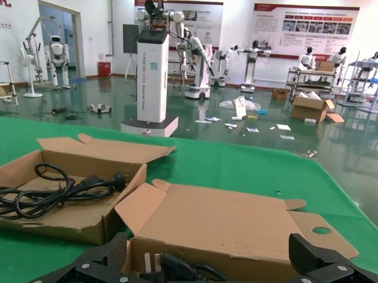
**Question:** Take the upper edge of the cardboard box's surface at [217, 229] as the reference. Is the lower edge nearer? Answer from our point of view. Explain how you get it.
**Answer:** Normal (right, down, forward): (0.09, -0.99, -0.13)
Result: Yes.

